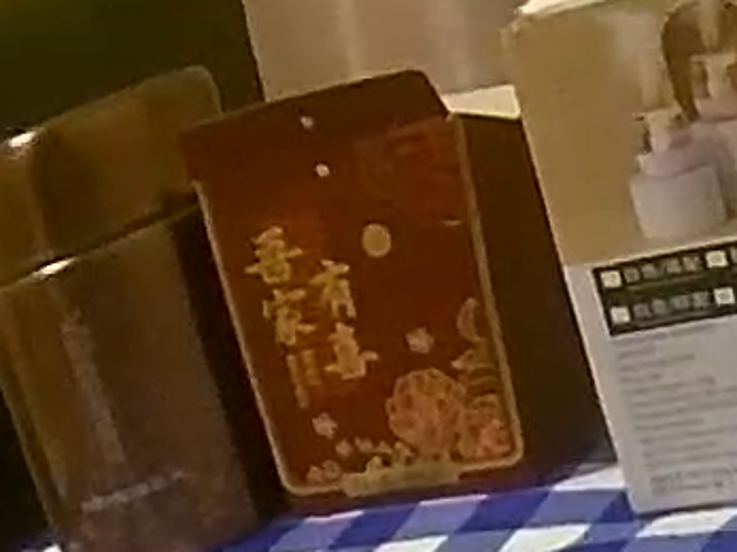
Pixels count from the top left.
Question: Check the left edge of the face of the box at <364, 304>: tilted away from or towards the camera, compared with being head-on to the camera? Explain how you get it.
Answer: Normal (right, down, forward): (-0.47, 0.29, -0.83)
Result: Away

